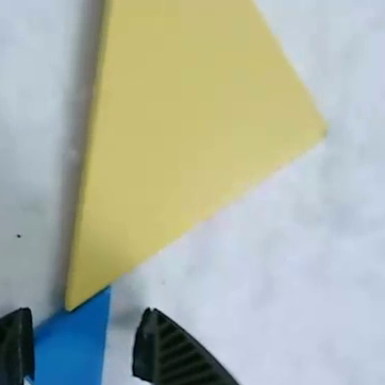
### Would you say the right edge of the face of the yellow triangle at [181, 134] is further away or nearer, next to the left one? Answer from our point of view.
Further away.

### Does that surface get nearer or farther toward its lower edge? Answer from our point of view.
Farther.

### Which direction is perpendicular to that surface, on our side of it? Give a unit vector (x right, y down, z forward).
x=0.22, y=0.26, z=-0.94

